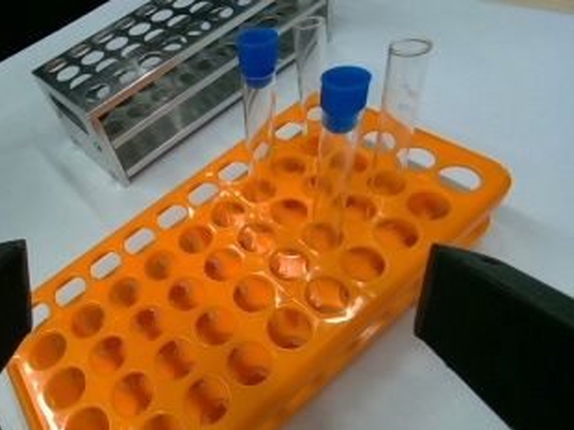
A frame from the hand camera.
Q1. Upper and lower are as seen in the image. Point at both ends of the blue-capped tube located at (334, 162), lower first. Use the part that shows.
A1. (322, 250) and (347, 67)

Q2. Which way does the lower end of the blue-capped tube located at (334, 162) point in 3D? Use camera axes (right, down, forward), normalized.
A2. (-0.02, 0.67, 0.75)

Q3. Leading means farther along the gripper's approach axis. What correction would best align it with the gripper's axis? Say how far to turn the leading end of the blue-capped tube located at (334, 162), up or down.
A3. Turn it up by 59 degrees.

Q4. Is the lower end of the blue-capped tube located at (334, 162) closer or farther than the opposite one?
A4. Farther.

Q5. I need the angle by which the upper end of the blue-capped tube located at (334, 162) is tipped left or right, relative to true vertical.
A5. Right by 4 degrees.

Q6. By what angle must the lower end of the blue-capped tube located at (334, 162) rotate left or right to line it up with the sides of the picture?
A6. Turn it right by 8 degrees.

